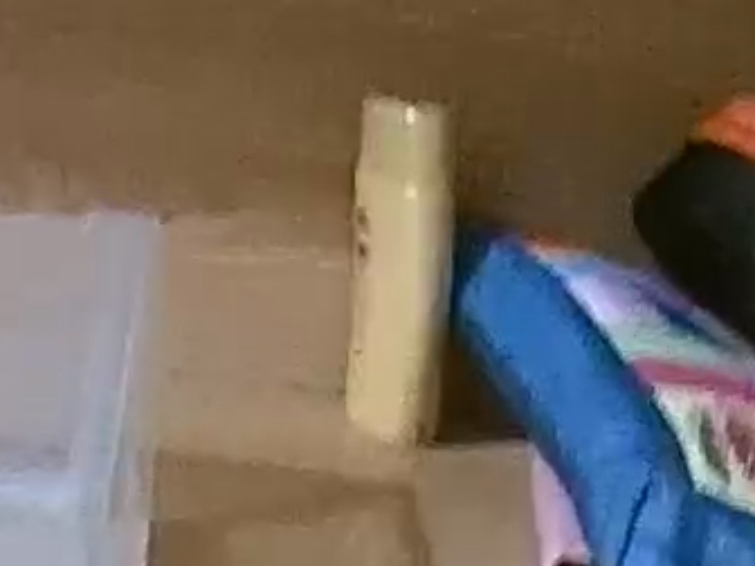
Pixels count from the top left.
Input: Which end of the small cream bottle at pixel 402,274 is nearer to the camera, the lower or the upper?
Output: the upper end
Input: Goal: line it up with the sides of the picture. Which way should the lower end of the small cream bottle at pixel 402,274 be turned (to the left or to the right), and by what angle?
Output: turn it 3 deg to the right
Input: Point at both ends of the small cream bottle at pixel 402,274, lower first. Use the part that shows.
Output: 386,453 and 408,96
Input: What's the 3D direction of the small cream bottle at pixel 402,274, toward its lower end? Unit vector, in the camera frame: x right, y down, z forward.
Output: x=-0.12, y=0.95, z=0.27
